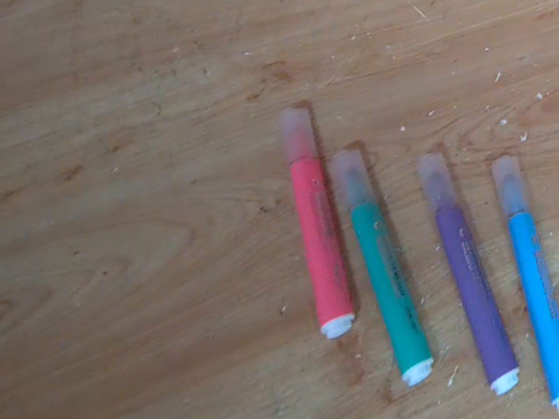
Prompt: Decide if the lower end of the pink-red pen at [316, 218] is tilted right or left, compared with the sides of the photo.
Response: Right

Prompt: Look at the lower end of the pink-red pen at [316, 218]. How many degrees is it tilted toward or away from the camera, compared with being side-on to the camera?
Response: Toward by 25°

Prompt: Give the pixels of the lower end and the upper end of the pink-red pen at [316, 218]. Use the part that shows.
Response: [340, 335] and [293, 107]

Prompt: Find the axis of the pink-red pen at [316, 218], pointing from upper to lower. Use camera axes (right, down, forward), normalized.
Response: (0.22, 0.87, -0.44)

